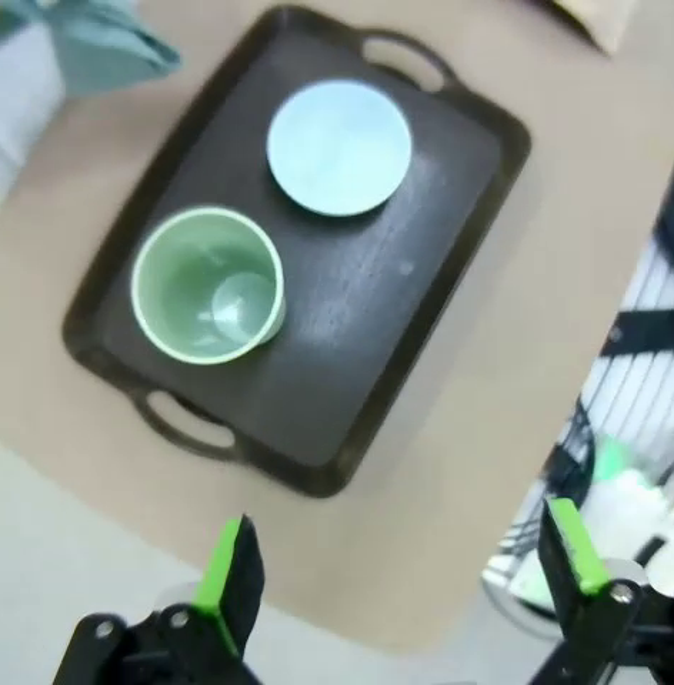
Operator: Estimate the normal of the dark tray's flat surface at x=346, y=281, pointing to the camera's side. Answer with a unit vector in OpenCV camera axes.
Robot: [0.02, -0.02, -1.00]
